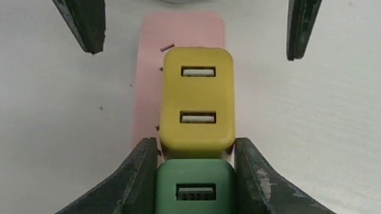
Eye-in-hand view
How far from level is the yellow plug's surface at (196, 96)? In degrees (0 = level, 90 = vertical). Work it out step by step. Normal (right, down, forward): x=-0.03, y=-0.44, z=-0.90
Up: x=-0.03, y=-0.44, z=-0.90
Result: 0°
